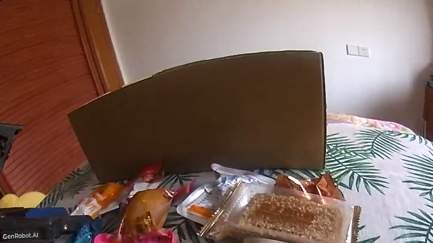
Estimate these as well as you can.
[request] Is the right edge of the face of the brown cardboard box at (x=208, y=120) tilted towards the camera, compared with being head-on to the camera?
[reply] yes
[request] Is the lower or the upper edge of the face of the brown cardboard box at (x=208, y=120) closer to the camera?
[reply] the upper edge
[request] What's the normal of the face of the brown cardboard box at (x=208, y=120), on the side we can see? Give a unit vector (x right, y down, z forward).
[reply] x=-0.29, y=0.36, z=-0.89
